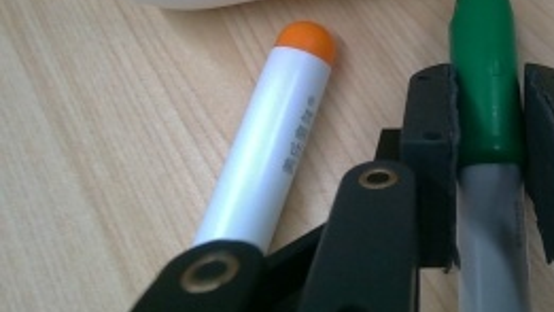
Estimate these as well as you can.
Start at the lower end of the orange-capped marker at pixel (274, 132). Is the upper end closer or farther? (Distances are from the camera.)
farther

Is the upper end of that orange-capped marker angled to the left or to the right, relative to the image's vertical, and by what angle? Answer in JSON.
{"direction": "right", "degrees": 21}

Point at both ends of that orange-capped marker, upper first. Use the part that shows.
(315, 24) and (228, 252)

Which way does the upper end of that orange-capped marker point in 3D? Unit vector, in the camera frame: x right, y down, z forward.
(0.31, -0.94, 0.10)

